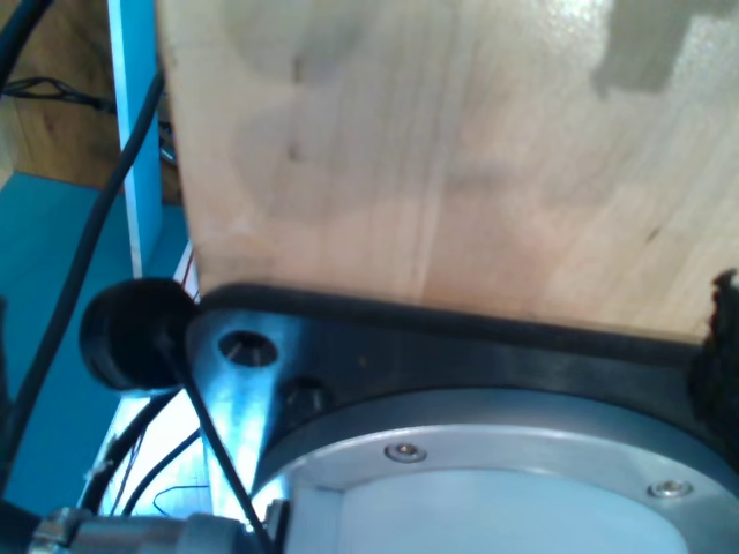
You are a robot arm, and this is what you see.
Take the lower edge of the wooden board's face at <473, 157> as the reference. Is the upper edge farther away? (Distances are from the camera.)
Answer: no
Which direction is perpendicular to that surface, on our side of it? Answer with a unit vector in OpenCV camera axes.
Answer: x=-0.09, y=0.72, z=-0.68
